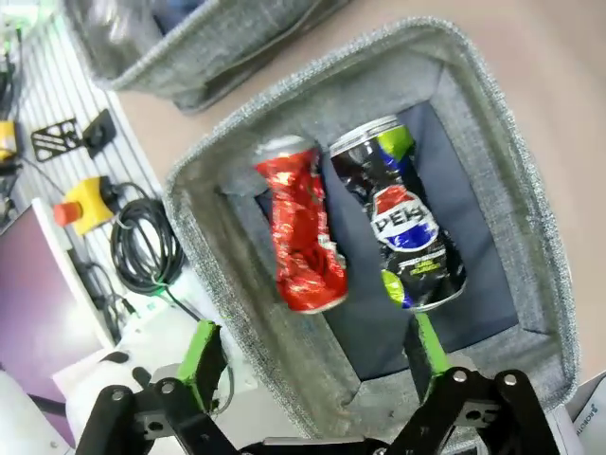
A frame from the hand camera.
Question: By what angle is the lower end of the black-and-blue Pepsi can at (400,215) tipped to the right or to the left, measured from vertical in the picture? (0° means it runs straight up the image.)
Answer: 22 deg right.

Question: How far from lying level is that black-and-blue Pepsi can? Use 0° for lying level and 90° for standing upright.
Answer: 3 deg.

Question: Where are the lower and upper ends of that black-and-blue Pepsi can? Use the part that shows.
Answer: (435,307) and (360,125)

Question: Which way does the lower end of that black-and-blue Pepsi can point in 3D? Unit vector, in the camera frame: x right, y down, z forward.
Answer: x=0.40, y=0.92, z=0.03

